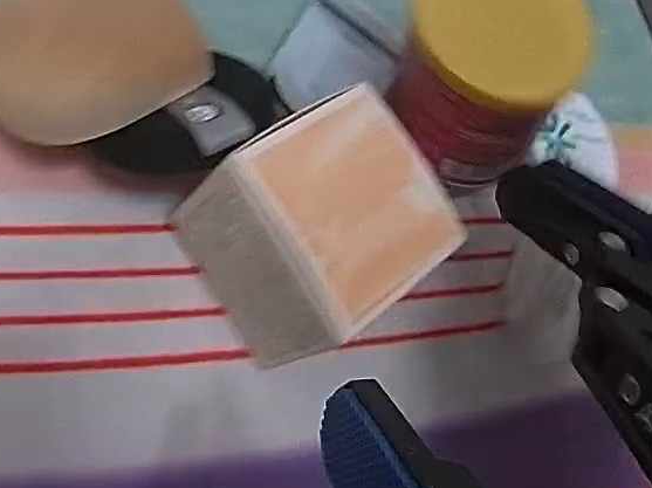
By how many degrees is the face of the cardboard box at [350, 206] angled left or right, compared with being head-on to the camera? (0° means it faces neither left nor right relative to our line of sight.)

34 degrees right

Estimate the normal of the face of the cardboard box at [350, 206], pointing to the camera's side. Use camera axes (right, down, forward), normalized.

(0.50, -0.28, -0.82)

